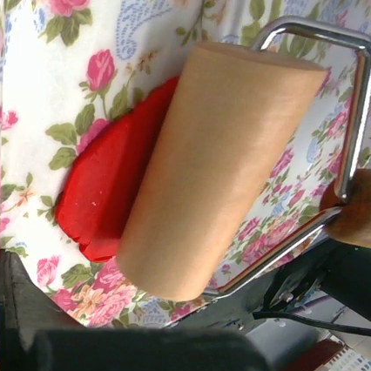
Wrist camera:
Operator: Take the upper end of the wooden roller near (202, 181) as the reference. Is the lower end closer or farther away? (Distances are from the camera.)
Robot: farther away
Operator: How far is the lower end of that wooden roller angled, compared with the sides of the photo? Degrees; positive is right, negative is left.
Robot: -24
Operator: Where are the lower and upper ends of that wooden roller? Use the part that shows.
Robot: (151, 293) and (262, 50)
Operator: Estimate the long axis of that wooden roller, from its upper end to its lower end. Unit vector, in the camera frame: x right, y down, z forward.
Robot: [-0.33, 0.86, 0.39]
